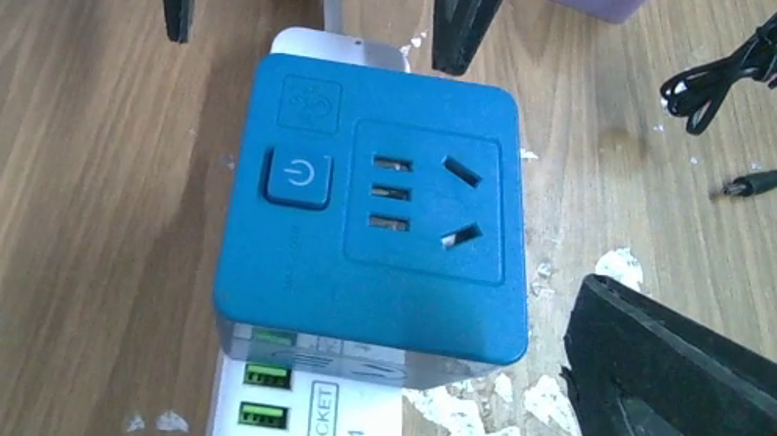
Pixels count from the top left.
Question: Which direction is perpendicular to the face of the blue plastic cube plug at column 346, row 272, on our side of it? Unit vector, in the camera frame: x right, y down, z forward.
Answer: (0.22, -0.31, -0.92)

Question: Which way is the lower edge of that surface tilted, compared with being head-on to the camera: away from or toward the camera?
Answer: toward

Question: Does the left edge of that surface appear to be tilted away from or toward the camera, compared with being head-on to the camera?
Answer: toward

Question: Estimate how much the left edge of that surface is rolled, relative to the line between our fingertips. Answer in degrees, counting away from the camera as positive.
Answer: -4

